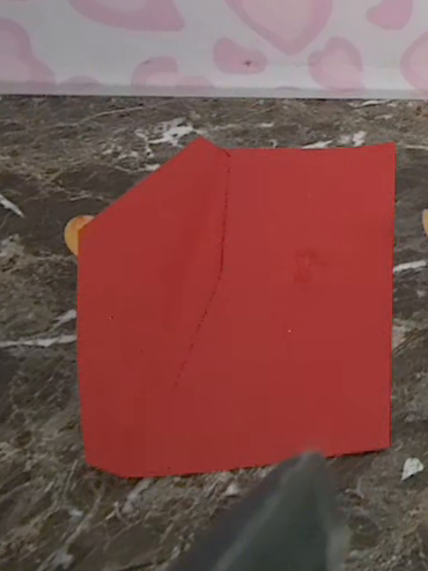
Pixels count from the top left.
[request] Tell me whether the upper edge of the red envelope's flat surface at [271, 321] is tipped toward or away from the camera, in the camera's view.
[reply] Away
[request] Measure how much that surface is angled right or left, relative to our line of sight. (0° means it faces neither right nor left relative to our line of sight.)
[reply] 6° left
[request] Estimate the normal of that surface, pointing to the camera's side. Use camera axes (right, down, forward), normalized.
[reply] (-0.11, -0.69, -0.71)
